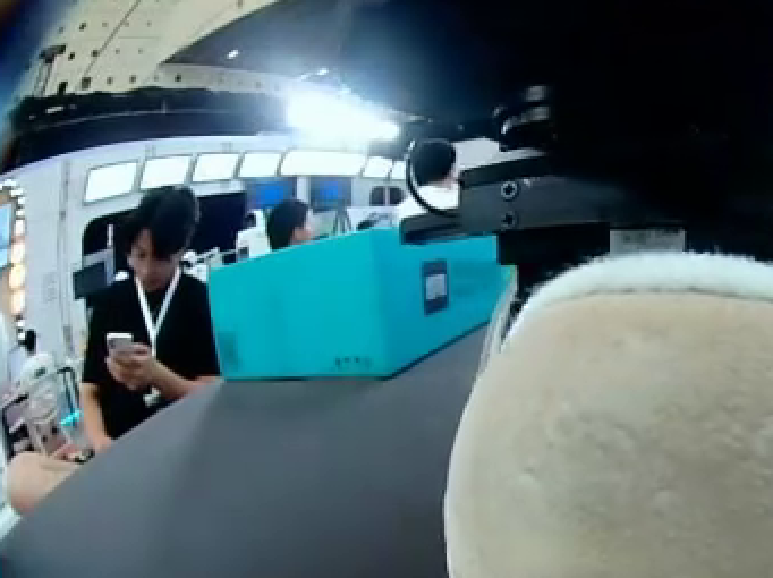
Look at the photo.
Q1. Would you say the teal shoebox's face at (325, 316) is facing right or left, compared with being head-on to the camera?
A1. Left

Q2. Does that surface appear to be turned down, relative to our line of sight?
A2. Yep

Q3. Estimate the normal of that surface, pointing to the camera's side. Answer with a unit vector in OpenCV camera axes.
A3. x=-0.57, y=0.17, z=-0.80

